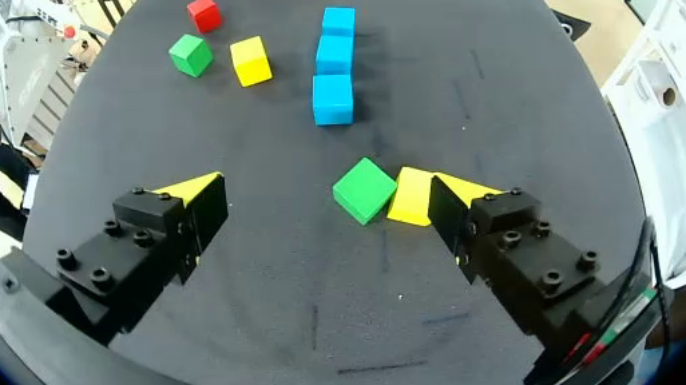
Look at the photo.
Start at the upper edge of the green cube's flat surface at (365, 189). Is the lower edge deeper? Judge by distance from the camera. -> No.
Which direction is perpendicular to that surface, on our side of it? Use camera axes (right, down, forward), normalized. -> (-0.01, -0.27, -0.96)
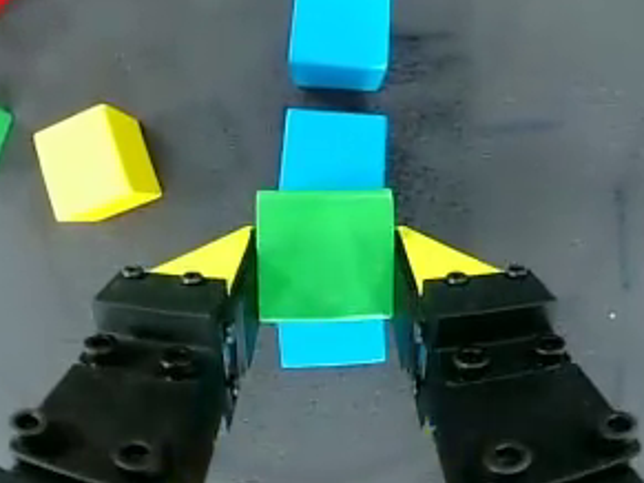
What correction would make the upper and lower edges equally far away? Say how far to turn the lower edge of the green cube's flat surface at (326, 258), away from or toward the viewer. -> Turn it 3 degrees toward the viewer.
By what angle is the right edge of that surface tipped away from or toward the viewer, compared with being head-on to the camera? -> 2 degrees away.
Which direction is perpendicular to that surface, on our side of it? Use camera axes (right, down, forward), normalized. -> (0.02, 0.01, -1.00)
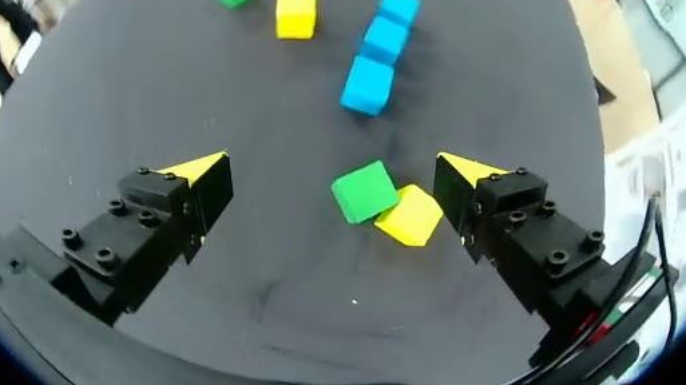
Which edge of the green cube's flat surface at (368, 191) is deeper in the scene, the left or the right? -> Right.
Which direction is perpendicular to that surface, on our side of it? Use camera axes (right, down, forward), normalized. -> (0.15, -0.12, -0.98)
